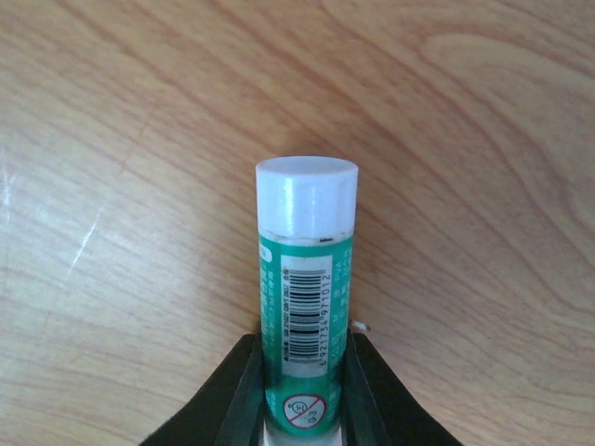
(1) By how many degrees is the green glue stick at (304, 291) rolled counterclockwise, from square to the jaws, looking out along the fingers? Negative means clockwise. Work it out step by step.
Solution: Ends: upper (304, 156); lower (304, 445)
Axis, lower to upper (right, down, forward): x=-0.01, y=-0.95, z=-0.30
Fingers: x=0.02, y=-0.44, z=0.90
Result: 0
